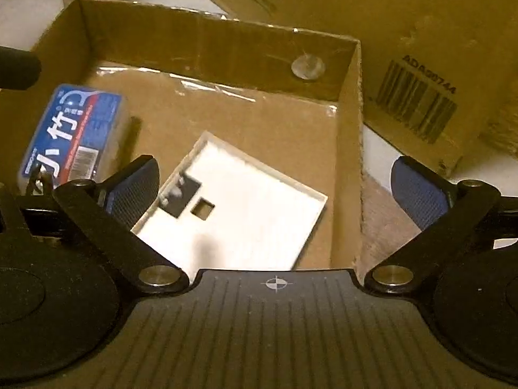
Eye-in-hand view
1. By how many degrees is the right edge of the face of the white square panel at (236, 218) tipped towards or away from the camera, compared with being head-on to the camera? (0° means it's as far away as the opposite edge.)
0°
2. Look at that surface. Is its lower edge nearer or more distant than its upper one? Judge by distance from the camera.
Nearer
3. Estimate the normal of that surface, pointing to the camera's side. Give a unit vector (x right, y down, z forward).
x=0.05, y=-0.47, z=-0.88
